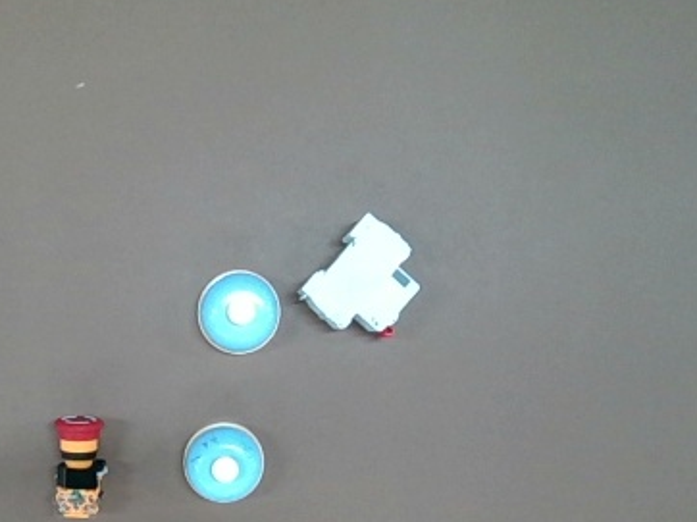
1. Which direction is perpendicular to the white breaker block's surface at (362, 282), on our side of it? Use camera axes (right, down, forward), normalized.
(0.17, -0.09, -0.98)
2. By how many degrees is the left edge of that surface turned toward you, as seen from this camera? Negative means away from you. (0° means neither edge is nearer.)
11
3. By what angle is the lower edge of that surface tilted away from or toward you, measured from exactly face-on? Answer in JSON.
{"direction": "toward", "degrees": 4}
